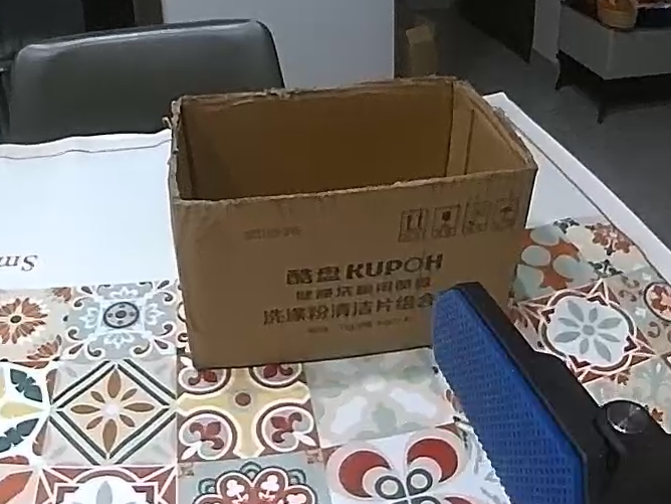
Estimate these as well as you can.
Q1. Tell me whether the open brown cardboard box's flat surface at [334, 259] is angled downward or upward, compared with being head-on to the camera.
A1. down

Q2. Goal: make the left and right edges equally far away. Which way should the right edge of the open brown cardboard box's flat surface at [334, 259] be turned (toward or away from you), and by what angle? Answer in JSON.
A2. {"turn": "toward", "degrees": 13}

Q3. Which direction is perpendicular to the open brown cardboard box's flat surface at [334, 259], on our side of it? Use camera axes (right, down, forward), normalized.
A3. [0.17, 0.64, -0.75]

